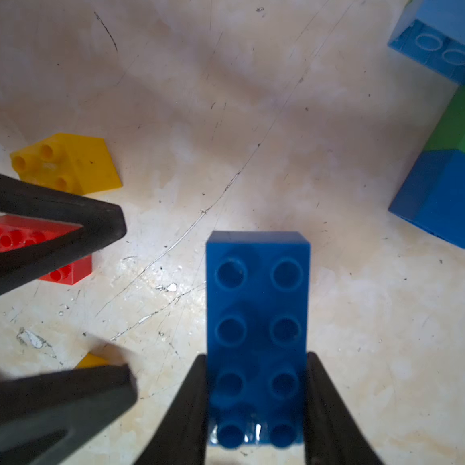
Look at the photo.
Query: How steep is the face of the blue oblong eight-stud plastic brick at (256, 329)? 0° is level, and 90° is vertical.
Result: 8 degrees
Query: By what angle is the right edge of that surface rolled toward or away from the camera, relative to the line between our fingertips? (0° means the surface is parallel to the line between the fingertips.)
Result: 1 degree away
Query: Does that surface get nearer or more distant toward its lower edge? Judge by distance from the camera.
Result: more distant
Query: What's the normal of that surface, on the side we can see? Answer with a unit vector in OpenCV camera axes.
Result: [-0.04, 0.11, -0.99]
